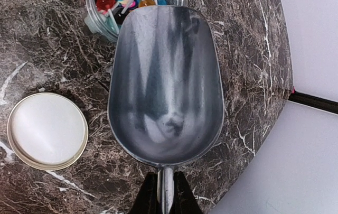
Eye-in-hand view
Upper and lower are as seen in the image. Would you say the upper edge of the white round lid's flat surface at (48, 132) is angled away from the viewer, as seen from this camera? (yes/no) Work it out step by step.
Normal (right, down, forward): (0.55, 0.29, -0.78)
Result: No
